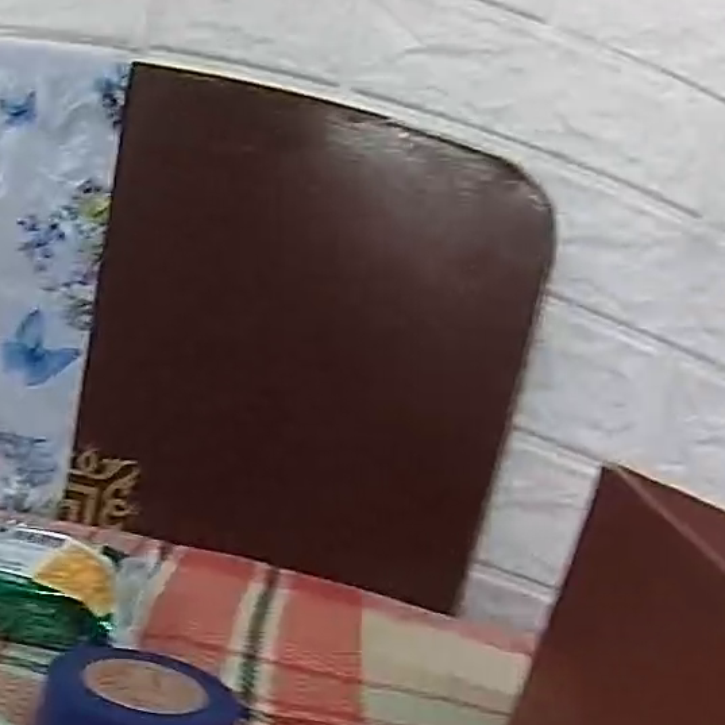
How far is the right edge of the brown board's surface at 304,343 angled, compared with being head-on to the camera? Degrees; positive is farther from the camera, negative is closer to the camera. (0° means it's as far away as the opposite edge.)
3
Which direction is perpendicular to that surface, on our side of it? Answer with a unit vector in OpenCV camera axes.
[0.11, 0.01, -0.99]
